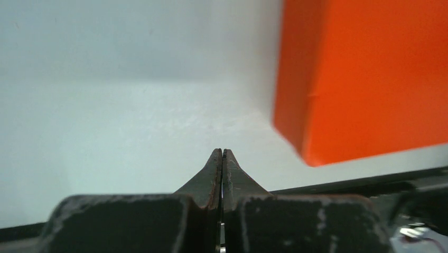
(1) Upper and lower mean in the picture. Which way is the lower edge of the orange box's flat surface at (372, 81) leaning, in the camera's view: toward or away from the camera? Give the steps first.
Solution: Normal (right, down, forward): (0.25, 0.40, -0.88)
Result: away from the camera
